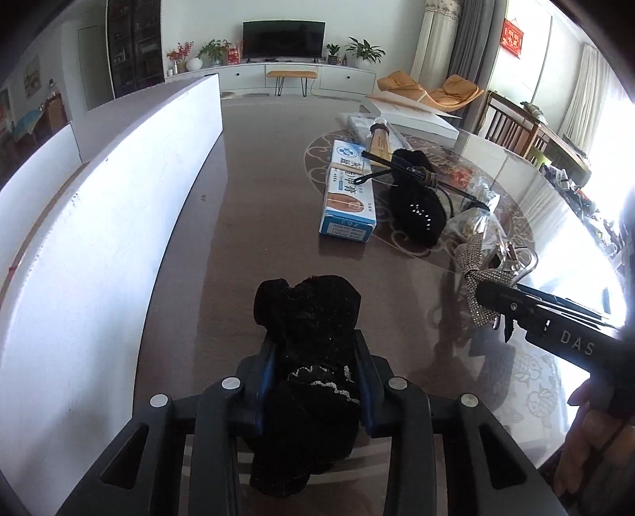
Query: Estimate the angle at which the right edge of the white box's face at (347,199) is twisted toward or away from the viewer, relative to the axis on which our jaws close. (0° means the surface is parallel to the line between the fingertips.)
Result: 7 deg away
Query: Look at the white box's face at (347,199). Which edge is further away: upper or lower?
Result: Upper
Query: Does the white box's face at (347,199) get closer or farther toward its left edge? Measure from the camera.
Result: Closer
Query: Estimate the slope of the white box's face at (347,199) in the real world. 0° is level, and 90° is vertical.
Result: 4 deg
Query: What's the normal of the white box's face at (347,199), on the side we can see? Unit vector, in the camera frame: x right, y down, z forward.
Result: [0.17, -0.60, -0.78]
